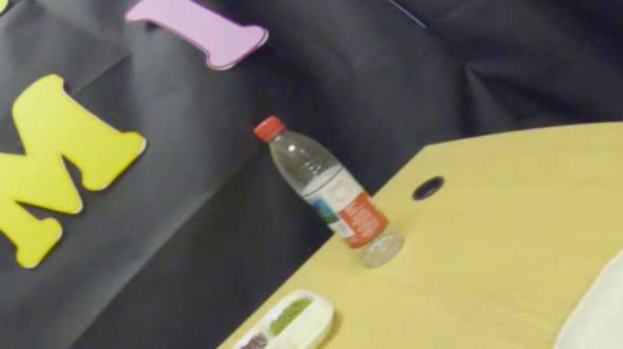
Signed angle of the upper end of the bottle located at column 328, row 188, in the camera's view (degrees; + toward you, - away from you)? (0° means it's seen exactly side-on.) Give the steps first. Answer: Ends: upper column 262, row 122; lower column 388, row 259
Axis, lower to upper (right, down, forward): x=-0.62, y=-0.78, z=-0.01
Result: 4
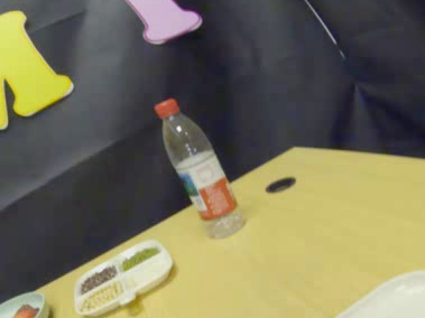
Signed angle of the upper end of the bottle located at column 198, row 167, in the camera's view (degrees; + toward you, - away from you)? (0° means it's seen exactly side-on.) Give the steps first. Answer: Ends: upper column 163, row 101; lower column 229, row 235
Axis, lower to upper (right, down, forward): x=-0.38, y=-0.92, z=-0.05
Result: 4
